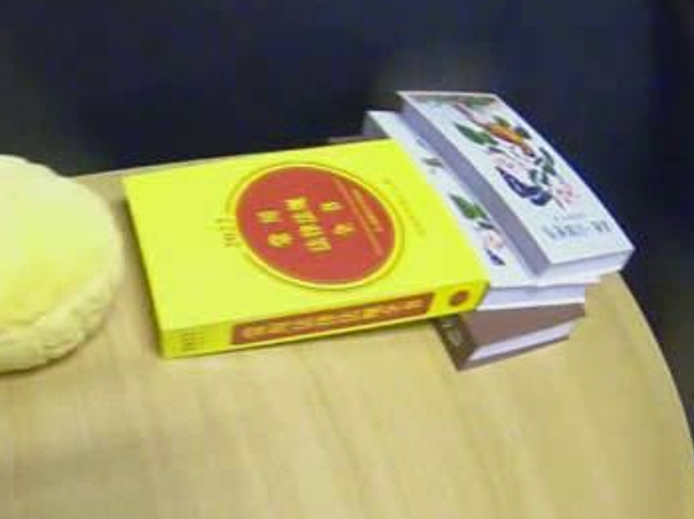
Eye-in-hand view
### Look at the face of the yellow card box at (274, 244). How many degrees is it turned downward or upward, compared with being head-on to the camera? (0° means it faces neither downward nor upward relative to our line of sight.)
43 deg up

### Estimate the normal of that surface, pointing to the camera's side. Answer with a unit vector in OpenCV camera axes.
x=0.17, y=-0.66, z=-0.73

